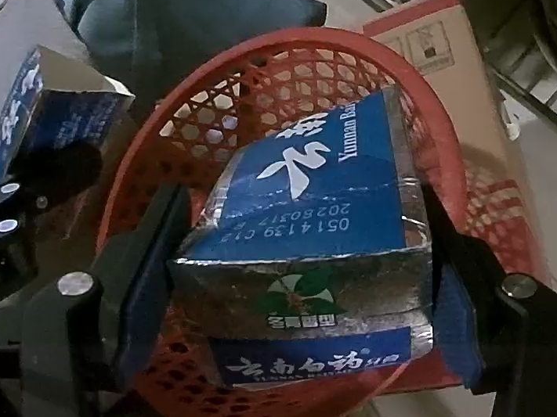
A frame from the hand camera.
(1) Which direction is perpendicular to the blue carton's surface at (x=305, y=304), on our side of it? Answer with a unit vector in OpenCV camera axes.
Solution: [-0.12, 0.51, -0.85]
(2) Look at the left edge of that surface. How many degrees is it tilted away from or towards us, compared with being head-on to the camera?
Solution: Away from us by 5 deg
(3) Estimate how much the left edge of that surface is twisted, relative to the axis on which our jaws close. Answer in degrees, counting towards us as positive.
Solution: -6
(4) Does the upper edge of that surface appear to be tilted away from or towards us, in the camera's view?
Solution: Towards us
